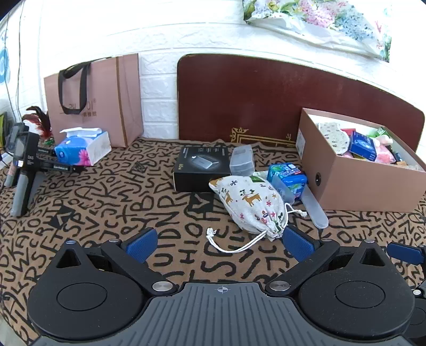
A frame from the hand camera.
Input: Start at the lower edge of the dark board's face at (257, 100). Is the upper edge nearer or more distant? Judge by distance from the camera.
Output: Nearer.
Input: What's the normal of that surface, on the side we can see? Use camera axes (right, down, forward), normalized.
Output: x=-0.17, y=0.50, z=-0.85
